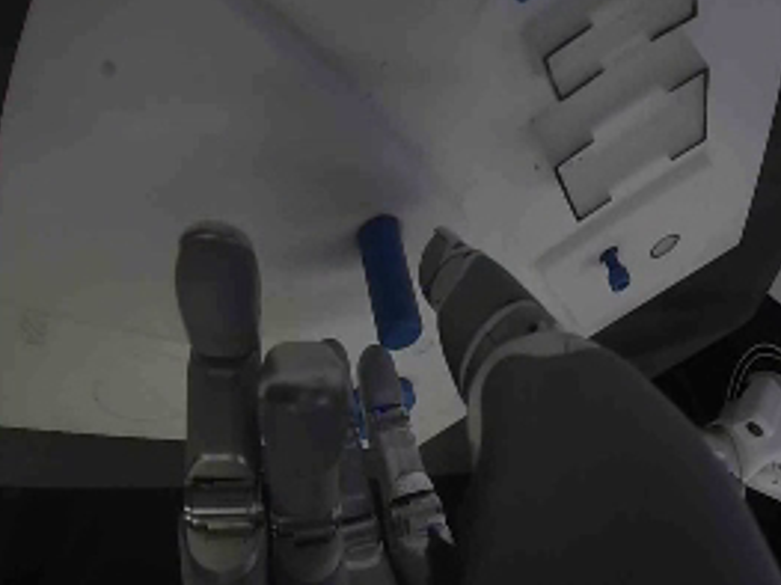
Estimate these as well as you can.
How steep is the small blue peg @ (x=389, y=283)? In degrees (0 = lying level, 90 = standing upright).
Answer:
83°
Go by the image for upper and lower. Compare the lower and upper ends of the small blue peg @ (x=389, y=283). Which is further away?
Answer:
Upper
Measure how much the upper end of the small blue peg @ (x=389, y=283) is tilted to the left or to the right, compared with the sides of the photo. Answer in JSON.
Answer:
{"direction": "left", "degrees": 13}
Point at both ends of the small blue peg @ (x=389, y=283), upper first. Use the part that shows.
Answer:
(x=374, y=216) and (x=404, y=349)
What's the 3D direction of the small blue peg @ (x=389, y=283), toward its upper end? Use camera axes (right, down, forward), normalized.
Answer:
[-0.25, -0.86, 0.44]
